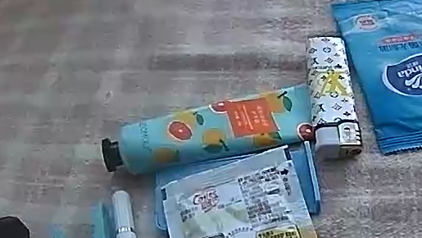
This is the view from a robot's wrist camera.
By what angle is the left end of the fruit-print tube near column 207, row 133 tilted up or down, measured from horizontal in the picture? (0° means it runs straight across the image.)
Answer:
14 deg down
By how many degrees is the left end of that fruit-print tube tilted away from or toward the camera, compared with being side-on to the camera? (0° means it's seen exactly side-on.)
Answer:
10 deg toward the camera
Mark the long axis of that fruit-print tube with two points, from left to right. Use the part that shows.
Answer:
column 103, row 159 and column 311, row 108
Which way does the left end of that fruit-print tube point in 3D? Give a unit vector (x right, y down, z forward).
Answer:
(-0.96, 0.23, -0.18)
